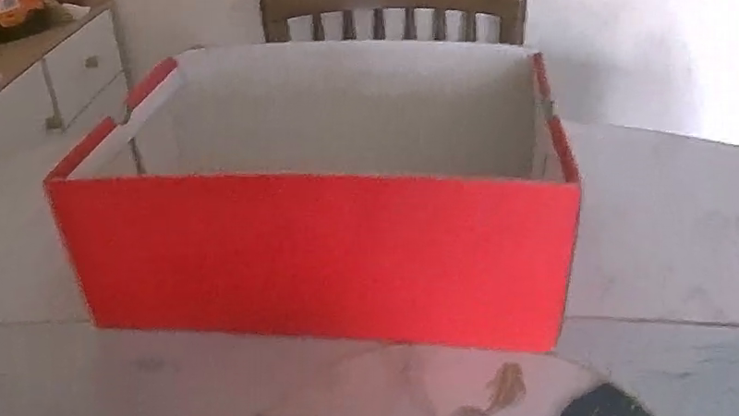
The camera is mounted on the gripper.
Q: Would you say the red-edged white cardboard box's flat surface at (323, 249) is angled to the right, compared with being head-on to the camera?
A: No.
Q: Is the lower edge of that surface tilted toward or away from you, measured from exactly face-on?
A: Away from me.
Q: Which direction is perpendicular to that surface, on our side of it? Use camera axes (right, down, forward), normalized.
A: [-0.12, 0.55, -0.82]
